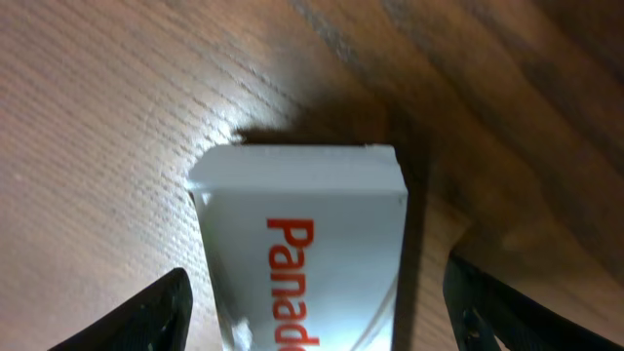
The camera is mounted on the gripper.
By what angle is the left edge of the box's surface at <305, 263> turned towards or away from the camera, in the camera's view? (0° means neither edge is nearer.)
away by 3°
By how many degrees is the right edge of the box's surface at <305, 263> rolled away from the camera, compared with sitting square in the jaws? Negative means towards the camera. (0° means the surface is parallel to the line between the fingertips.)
-2
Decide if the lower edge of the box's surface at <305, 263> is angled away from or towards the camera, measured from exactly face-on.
away
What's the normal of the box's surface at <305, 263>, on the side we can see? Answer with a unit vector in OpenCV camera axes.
x=-0.03, y=0.39, z=-0.92
